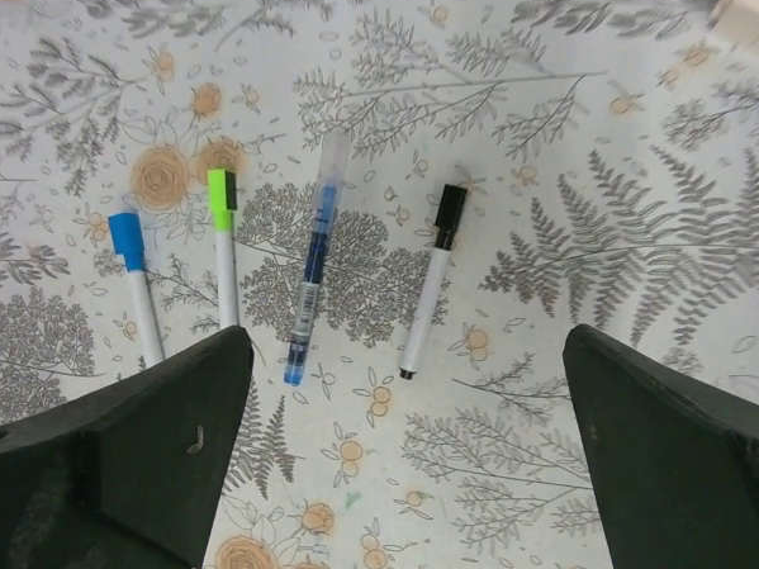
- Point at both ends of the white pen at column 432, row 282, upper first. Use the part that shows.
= column 458, row 186 and column 406, row 379
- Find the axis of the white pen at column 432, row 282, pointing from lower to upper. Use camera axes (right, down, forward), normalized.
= (0.25, -0.96, -0.13)
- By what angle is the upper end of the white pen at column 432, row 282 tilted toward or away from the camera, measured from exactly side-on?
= Toward by 6°.
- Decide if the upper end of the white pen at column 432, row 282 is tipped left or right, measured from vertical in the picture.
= Right.
